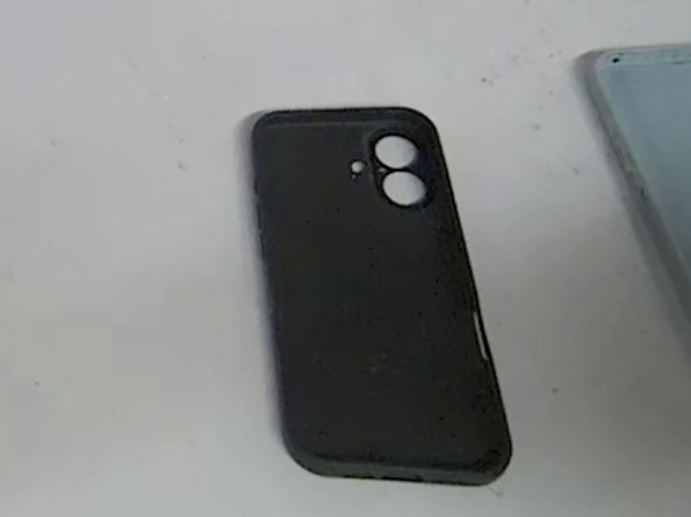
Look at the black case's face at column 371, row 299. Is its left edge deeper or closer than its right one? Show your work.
Normal (right, down, forward): x=0.18, y=-0.55, z=-0.81
Result: closer
